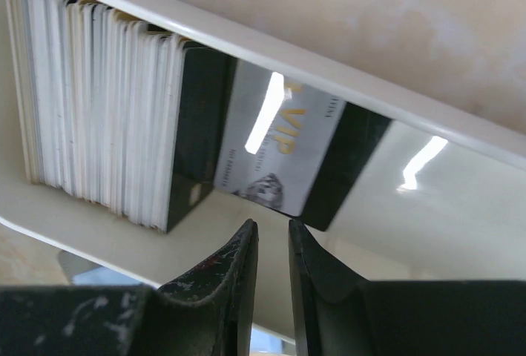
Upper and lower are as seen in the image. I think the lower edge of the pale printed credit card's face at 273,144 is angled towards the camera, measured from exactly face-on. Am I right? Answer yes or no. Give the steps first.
Normal (right, down, forward): [-0.25, 0.41, -0.88]
Result: No
